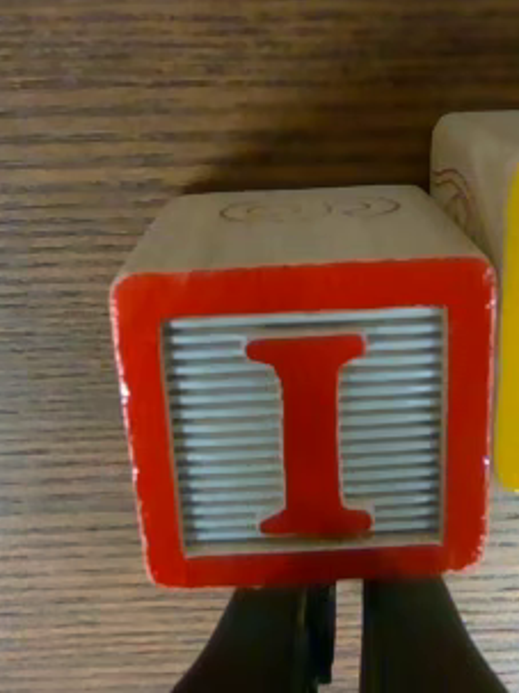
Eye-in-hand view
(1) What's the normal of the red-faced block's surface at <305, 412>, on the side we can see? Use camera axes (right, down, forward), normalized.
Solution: x=-0.06, y=0.36, z=-0.93
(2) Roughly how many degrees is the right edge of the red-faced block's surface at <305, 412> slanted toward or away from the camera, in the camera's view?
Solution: 0 degrees.
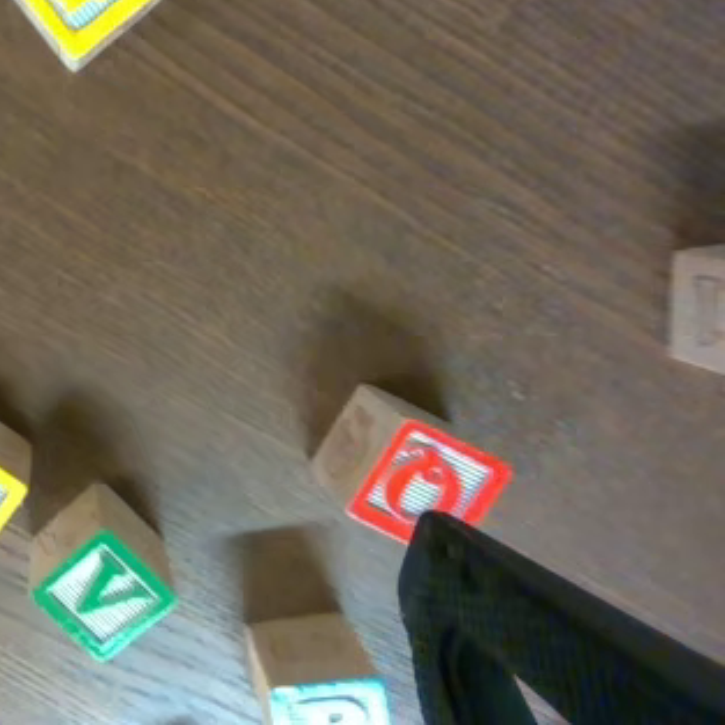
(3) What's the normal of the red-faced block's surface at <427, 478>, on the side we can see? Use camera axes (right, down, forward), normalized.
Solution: x=0.34, y=0.25, z=-0.91
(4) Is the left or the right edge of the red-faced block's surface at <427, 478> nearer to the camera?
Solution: The left edge.
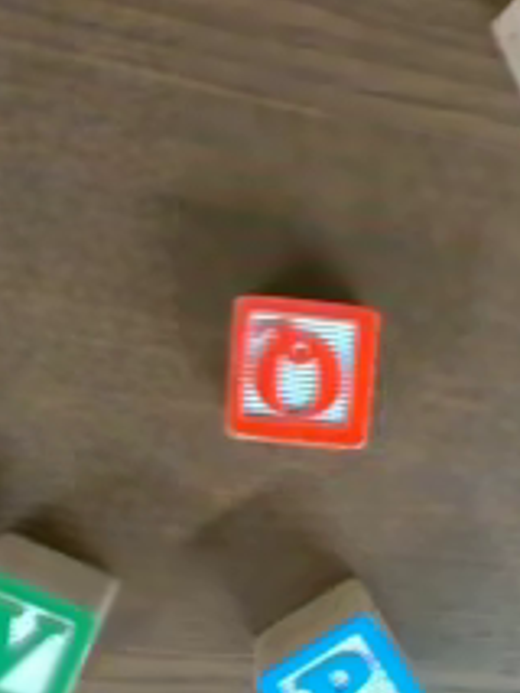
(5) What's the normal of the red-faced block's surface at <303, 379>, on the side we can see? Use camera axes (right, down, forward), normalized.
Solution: x=-0.01, y=0.05, z=-1.00
